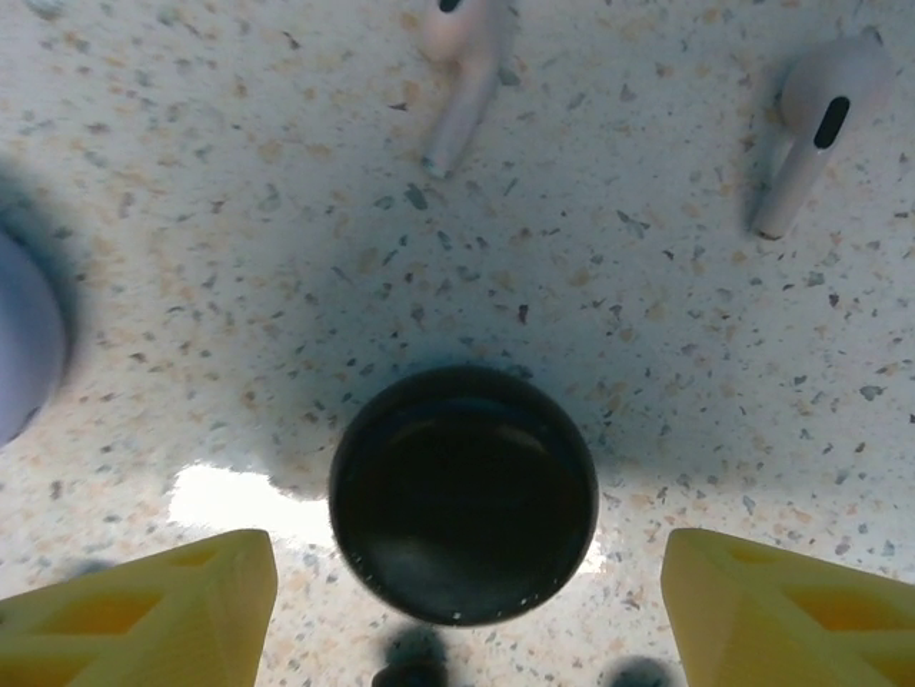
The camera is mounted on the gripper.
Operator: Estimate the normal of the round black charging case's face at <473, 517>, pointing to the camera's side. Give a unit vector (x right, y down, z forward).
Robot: x=-0.02, y=0.20, z=-0.98
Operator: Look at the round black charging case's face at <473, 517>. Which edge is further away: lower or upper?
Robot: Lower.
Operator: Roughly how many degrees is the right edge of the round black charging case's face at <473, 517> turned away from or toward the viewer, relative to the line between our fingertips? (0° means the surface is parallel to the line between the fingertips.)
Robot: 0 degrees.
